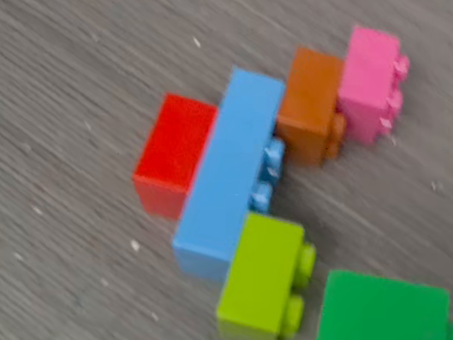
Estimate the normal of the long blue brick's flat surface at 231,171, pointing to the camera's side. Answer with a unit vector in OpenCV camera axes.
[-0.10, -0.37, -0.92]
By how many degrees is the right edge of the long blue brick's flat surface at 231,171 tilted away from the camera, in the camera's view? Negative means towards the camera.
-5
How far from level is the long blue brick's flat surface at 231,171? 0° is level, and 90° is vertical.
3 degrees.
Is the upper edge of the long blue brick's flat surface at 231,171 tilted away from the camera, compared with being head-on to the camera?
Yep.
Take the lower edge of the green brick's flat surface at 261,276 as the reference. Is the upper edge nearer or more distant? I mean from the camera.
More distant.
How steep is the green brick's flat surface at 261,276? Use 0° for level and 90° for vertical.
1 degree.
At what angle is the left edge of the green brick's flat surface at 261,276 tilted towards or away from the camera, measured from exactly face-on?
0 degrees.
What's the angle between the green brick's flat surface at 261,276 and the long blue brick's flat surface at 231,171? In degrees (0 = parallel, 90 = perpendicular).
2 degrees.
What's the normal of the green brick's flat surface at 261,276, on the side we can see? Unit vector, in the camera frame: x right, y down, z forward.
[-0.06, -0.37, -0.93]
